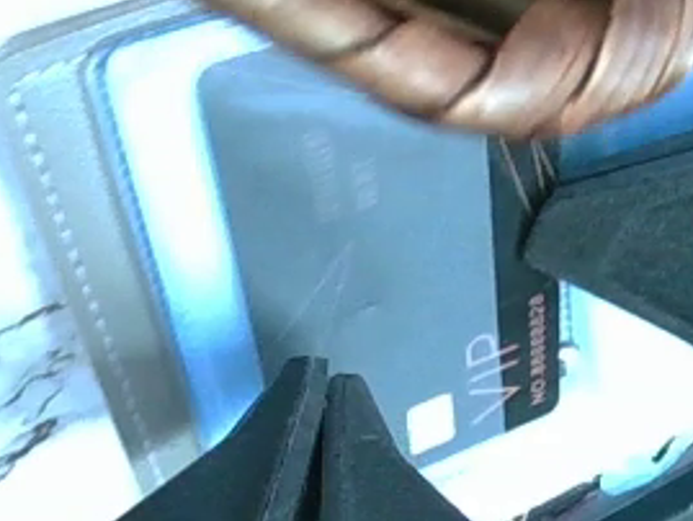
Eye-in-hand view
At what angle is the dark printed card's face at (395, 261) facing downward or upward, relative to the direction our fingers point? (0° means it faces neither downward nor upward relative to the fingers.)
Up by 16 deg.
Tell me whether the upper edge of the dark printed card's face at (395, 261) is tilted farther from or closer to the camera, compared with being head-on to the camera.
Closer.
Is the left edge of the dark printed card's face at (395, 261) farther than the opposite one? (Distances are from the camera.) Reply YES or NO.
NO
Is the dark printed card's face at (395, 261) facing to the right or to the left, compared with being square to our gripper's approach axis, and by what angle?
Right by 27 deg.
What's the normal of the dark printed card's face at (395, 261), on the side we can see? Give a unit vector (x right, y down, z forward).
(0.42, 0.49, -0.76)
